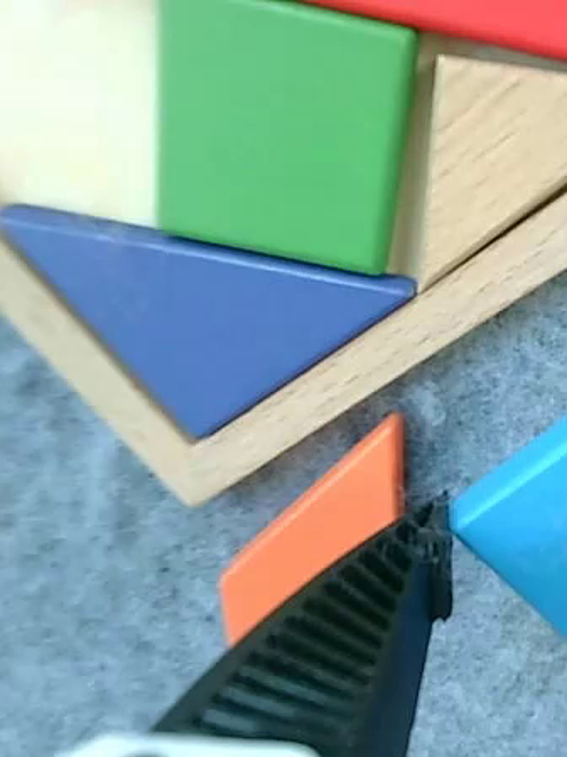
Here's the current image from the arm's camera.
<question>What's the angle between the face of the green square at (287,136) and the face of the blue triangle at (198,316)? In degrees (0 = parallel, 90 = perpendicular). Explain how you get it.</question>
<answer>Normal (right, down, forward): x=-0.29, y=0.38, z=-0.88
Other normal: x=-0.30, y=0.39, z=-0.87
Result: 1°.</answer>
